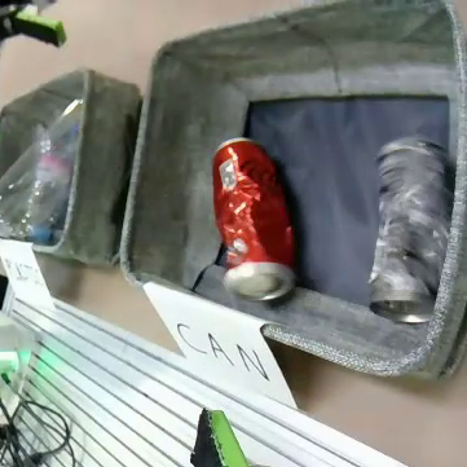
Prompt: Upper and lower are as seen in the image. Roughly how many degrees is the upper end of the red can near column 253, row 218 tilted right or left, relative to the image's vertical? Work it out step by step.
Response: Ends: upper column 240, row 138; lower column 262, row 300
Result: left by 8°

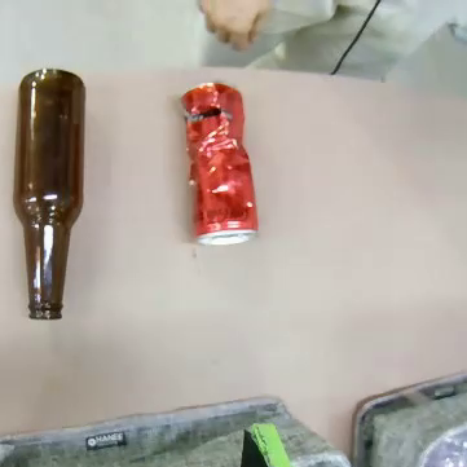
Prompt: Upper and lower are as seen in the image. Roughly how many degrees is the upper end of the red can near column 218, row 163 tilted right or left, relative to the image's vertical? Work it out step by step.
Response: Ends: upper column 209, row 83; lower column 225, row 243
Result: left by 6°

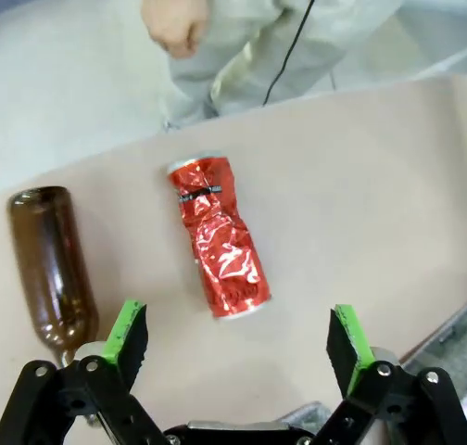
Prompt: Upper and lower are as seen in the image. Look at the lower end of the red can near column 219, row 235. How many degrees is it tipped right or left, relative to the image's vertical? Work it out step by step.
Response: Ends: lower column 242, row 314; upper column 195, row 157
Result: right by 17°

